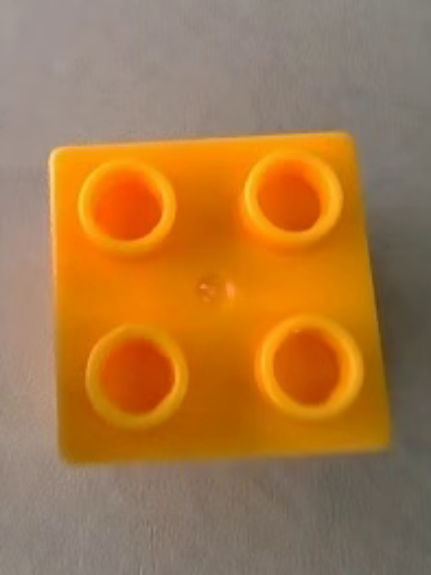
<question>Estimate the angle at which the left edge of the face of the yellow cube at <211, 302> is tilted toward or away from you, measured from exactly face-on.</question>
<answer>toward by 1 deg</answer>
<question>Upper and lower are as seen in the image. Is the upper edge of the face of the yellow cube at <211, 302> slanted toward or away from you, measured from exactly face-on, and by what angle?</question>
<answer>away by 3 deg</answer>
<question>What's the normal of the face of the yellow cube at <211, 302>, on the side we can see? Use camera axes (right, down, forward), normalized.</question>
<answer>(0.02, -0.07, -1.00)</answer>
